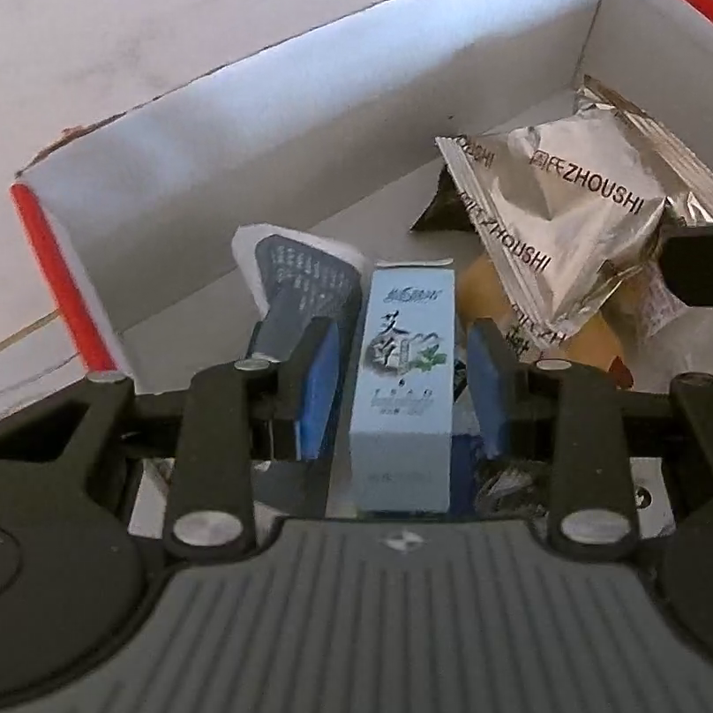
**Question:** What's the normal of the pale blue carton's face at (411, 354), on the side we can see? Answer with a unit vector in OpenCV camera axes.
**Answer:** (-0.10, -0.61, -0.79)

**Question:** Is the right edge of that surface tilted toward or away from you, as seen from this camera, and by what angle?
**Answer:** toward me by 3 degrees

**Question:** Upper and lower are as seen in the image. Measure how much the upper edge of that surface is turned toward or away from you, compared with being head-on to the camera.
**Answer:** away from me by 38 degrees

